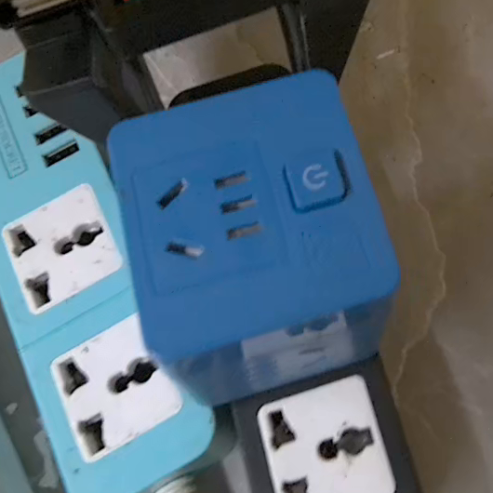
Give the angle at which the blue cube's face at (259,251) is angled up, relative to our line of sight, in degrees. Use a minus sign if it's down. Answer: 19
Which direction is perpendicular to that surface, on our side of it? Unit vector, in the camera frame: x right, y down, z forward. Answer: [-0.12, -0.33, -0.94]
